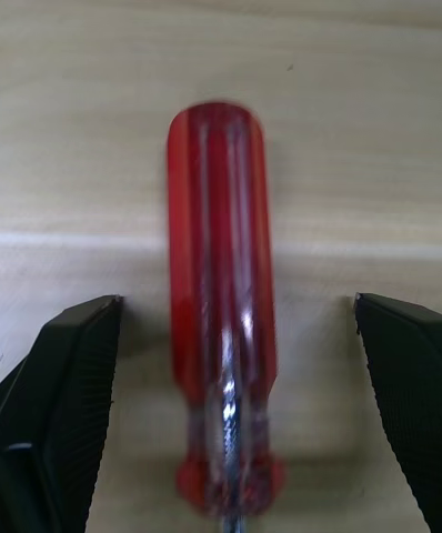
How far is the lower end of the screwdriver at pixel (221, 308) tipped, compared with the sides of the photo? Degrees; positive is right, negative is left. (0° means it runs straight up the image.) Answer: 2
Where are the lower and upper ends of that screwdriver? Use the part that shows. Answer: (230, 532) and (212, 101)
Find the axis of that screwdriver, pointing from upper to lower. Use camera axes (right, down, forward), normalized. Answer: x=0.04, y=0.99, z=-0.14
